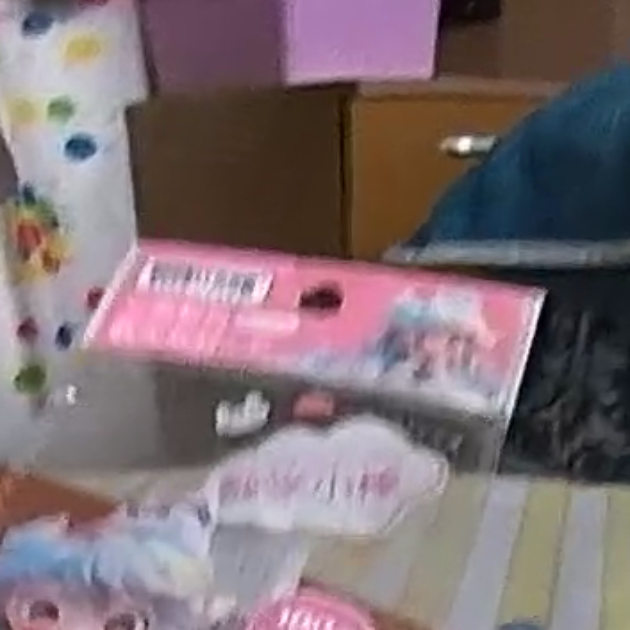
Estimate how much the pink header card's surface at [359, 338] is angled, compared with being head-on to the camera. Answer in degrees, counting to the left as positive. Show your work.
Normal (right, down, forward): [0.01, -0.71, -0.71]
Result: -4

